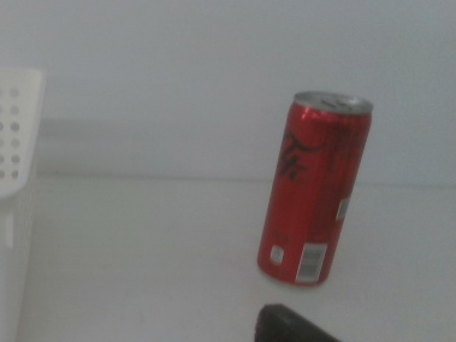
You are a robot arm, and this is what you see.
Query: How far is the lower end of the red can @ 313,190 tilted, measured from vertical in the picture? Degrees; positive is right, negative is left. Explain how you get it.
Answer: Ends: lower 290,283; upper 336,93
Result: -14
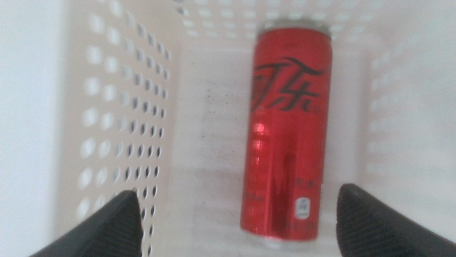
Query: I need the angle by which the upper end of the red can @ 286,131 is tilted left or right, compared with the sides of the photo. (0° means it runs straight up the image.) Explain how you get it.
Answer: Ends: upper 294,20; lower 278,240
Result: 4° right
